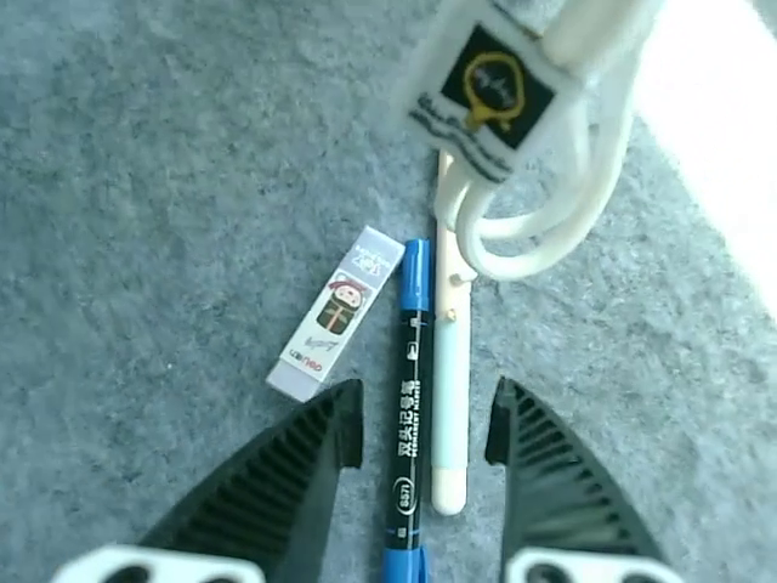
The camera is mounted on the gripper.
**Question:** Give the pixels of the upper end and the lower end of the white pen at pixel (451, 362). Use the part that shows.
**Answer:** (452, 221) and (450, 514)

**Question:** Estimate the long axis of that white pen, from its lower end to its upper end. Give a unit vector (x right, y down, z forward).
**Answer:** x=0.03, y=-0.99, z=0.16

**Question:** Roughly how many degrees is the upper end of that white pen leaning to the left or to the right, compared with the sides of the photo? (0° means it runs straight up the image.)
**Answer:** 0 deg

